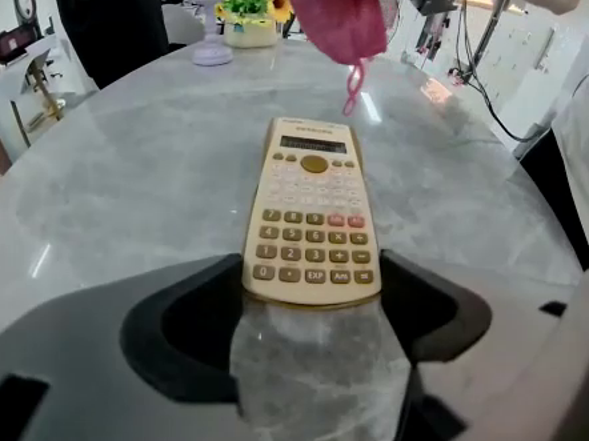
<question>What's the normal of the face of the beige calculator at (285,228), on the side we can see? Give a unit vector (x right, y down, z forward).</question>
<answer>[0.09, -0.50, -0.86]</answer>
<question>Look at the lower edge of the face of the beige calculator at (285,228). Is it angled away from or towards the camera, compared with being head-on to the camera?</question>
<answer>towards</answer>
